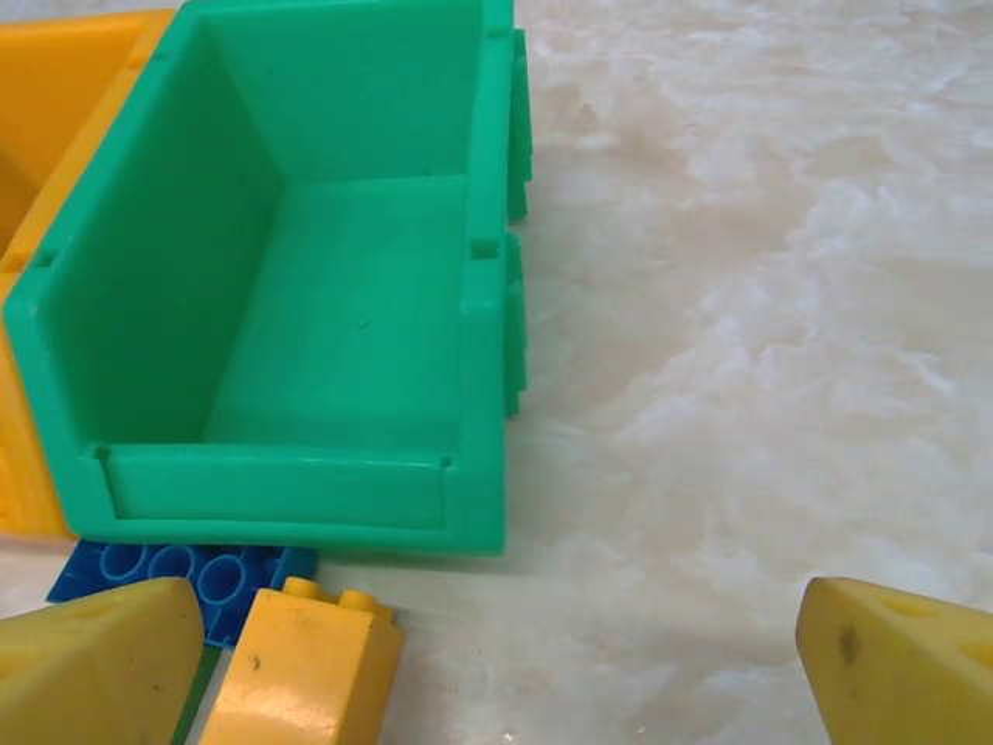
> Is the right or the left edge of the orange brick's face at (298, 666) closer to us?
Right.
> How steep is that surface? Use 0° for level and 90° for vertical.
2 deg.
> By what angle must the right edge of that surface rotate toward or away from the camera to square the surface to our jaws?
Turn it 4 deg away from the camera.
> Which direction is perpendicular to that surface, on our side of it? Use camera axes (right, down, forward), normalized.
(-0.08, -0.51, -0.85)
